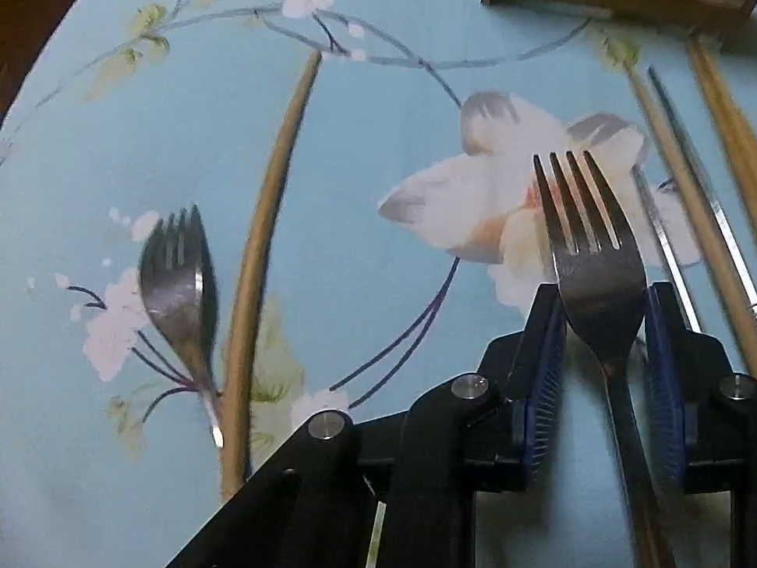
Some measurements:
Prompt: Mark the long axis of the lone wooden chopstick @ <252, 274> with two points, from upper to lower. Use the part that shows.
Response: <316, 52> and <237, 503>

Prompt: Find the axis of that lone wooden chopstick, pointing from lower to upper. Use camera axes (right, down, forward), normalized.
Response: [0.09, -0.92, 0.38]

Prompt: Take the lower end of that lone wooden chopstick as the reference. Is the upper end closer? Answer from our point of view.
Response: No.

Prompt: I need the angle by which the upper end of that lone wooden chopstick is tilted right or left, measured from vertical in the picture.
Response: Right by 10°.

